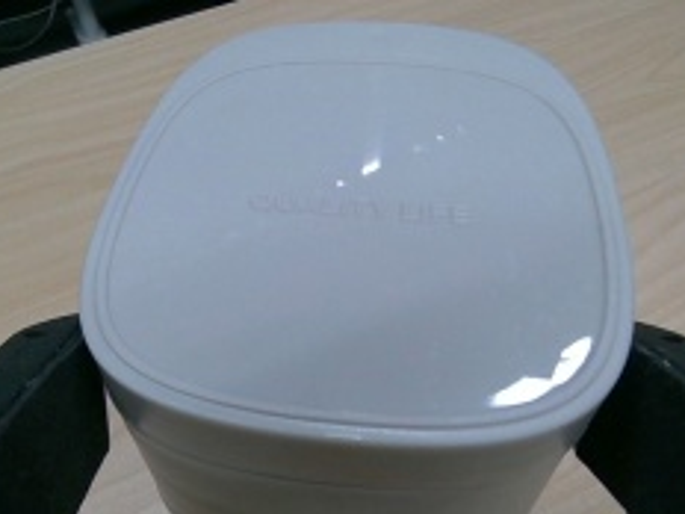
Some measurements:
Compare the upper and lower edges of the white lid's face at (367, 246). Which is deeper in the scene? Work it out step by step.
Normal (right, down, forward): [0.01, -0.61, -0.79]
Result: Upper.
